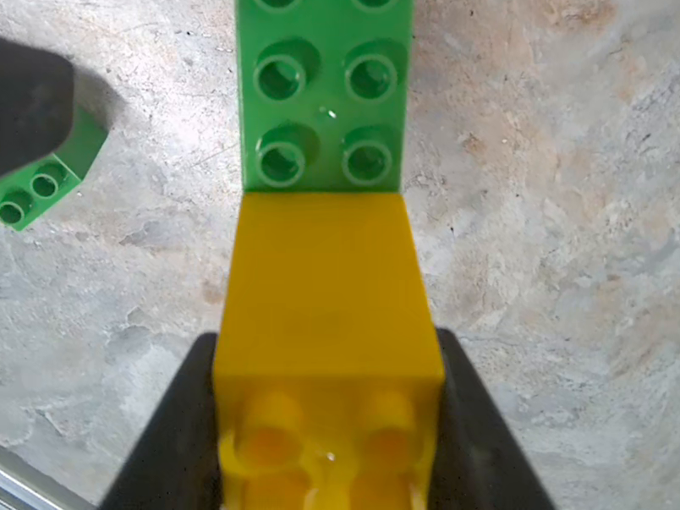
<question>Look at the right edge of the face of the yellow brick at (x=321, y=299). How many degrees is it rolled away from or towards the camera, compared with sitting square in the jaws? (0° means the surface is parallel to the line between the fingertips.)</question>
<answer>1° away from the camera.</answer>
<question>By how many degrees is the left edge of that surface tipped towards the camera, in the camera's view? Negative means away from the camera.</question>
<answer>2</answer>
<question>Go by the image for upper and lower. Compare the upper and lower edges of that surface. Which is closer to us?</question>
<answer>The lower edge.</answer>
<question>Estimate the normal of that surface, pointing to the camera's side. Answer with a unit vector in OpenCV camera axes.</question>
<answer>x=0.04, y=-0.75, z=-0.66</answer>
